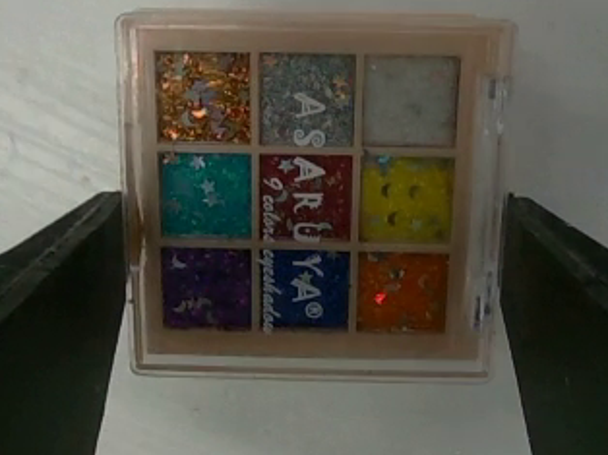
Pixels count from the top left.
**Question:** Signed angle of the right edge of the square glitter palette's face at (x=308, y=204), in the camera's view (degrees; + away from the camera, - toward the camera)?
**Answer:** -2

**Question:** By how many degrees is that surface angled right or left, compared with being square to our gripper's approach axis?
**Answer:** 1° left.

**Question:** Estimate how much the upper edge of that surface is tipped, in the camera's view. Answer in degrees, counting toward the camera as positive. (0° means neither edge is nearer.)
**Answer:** 19

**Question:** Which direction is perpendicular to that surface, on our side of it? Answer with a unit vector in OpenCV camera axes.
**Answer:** [-0.03, 0.35, -0.94]

